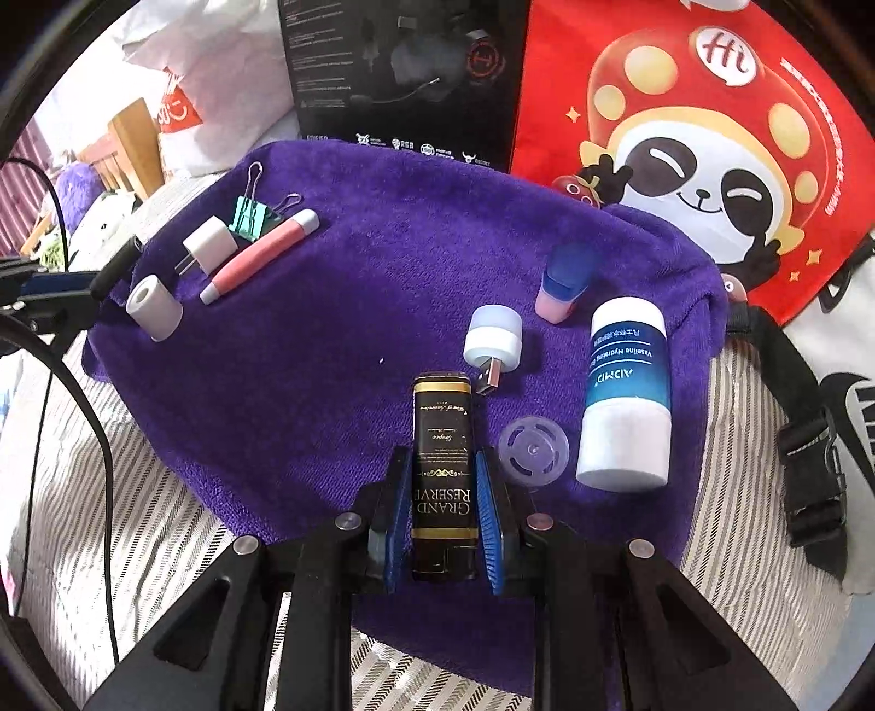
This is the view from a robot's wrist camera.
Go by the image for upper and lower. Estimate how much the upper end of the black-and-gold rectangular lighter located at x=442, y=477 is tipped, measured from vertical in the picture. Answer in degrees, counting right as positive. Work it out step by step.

Ends: upper x=443, y=372; lower x=441, y=581
Result: 1

